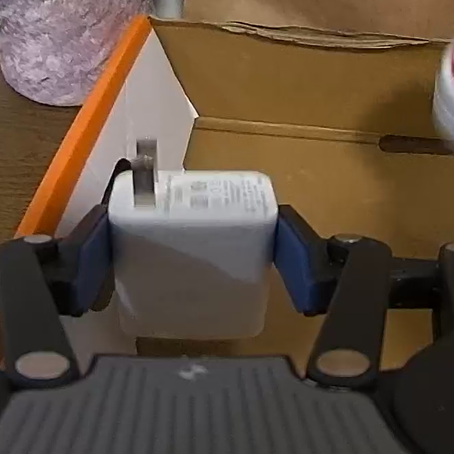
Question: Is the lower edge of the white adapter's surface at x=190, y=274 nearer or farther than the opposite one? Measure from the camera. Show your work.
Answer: Normal (right, down, forward): x=0.03, y=0.57, z=-0.82
Result: Farther.

